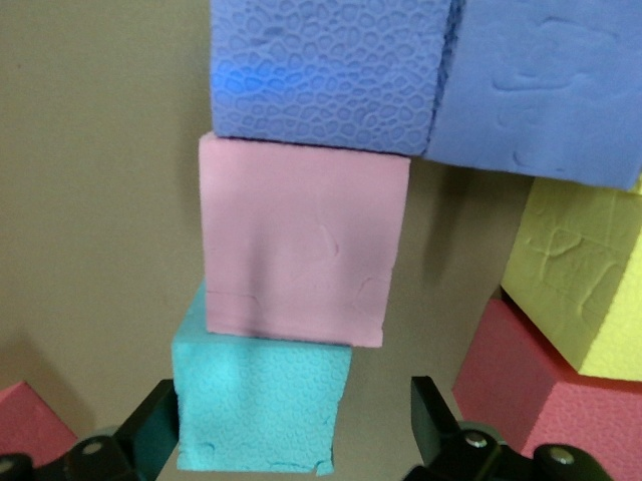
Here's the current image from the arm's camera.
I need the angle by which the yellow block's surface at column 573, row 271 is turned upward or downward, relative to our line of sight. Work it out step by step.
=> Normal (right, down, forward): [-0.99, -0.08, -0.09]
Result: up by 5°
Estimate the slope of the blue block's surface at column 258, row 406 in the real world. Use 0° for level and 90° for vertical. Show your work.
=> Normal (right, down, forward): [0.06, 0.31, -0.95]
Up: [-0.02, 0.35, -0.94]
Result: 5°
